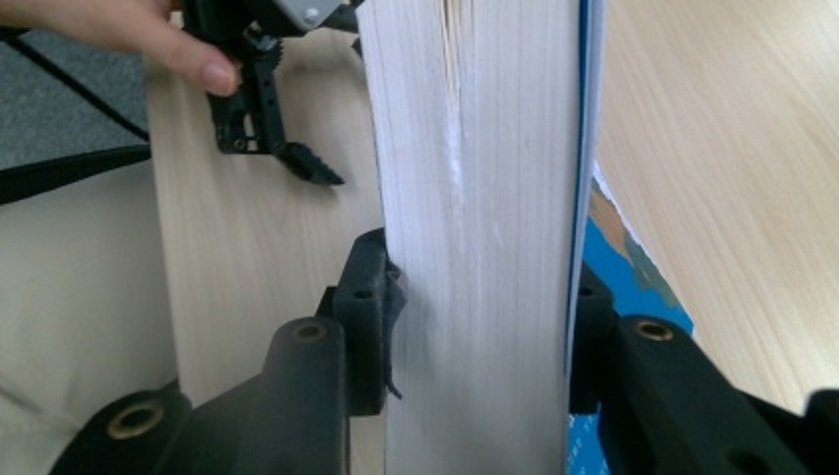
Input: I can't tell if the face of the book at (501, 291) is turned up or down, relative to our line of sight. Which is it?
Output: down
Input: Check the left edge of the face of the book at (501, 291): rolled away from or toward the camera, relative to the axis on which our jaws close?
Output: away from the camera
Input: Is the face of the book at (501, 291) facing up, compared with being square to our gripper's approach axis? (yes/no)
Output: yes
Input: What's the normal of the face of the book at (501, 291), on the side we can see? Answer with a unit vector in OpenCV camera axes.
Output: x=-0.30, y=0.08, z=-0.95
